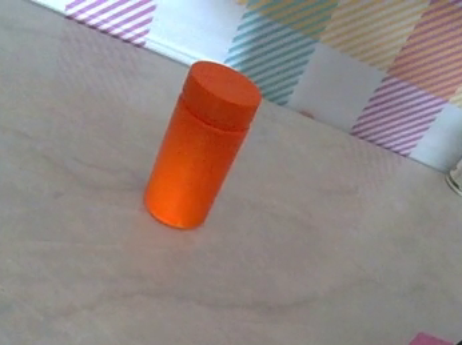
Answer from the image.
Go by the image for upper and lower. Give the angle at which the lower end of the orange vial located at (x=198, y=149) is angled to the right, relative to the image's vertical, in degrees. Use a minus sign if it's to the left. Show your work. Ends: lower (x=171, y=226); upper (x=227, y=67)
Result: -19
